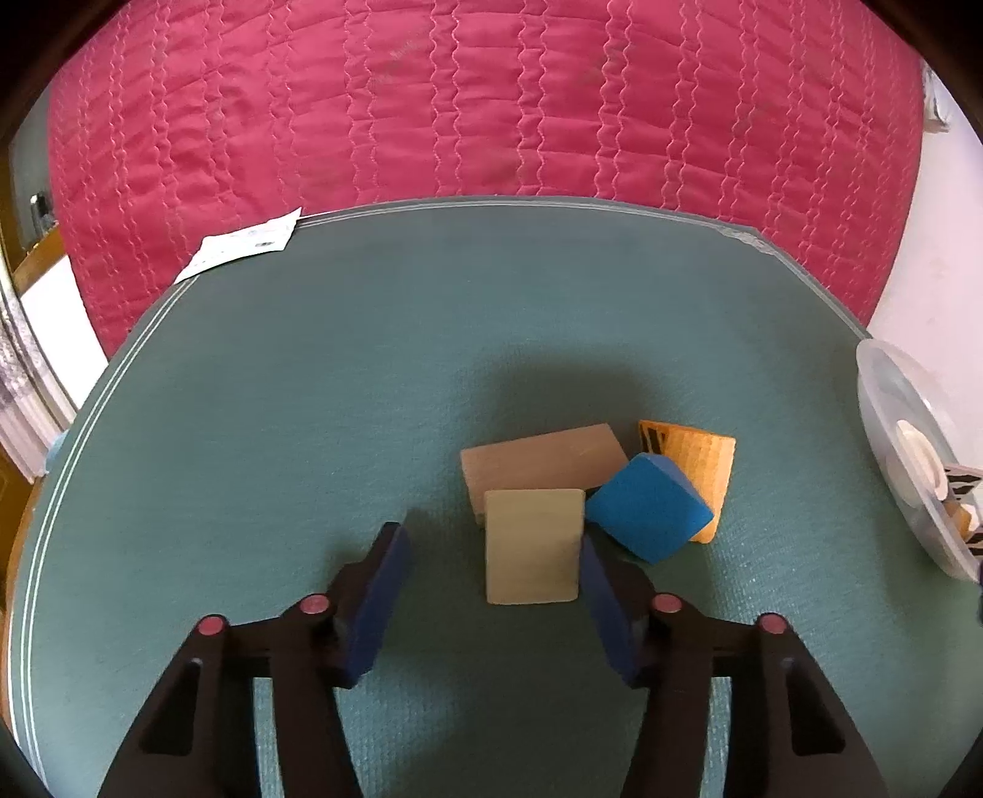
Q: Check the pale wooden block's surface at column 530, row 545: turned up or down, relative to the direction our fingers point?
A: up
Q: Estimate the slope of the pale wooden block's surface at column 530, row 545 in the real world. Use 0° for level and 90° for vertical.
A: 39°
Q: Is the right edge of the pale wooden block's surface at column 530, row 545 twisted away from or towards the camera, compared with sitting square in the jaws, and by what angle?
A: towards the camera by 6°
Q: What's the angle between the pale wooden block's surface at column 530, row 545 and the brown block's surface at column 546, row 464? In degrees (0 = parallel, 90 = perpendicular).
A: 39°
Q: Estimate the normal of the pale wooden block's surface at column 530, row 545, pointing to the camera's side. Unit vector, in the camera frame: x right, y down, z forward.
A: (-0.09, -0.09, -0.99)
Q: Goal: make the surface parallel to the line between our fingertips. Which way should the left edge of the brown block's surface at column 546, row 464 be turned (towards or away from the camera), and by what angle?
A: 0°
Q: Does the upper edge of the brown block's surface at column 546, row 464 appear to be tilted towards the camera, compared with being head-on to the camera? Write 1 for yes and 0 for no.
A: 0
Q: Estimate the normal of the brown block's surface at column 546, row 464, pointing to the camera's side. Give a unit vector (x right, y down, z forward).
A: (0.01, -0.69, -0.73)
